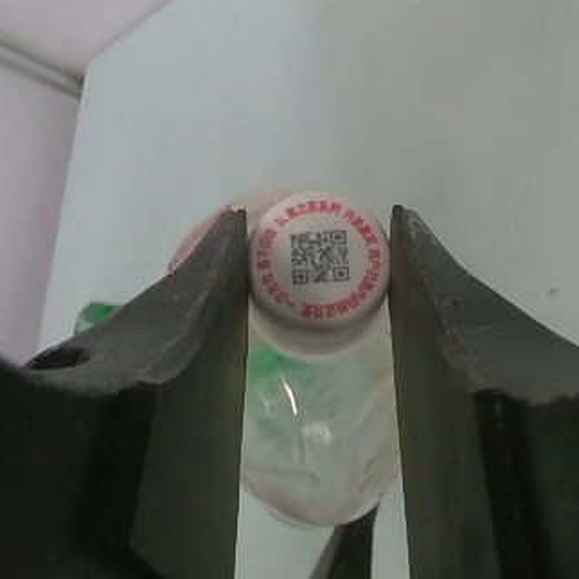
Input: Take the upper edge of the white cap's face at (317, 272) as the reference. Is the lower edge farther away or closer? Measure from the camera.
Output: Closer
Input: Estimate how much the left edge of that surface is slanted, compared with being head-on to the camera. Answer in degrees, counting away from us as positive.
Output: -5
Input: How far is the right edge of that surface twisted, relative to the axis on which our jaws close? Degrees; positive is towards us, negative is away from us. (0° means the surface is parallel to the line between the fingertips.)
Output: -6
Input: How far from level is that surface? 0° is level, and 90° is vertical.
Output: 47°
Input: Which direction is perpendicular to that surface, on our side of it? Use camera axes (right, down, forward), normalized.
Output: [0.05, -0.22, -0.97]
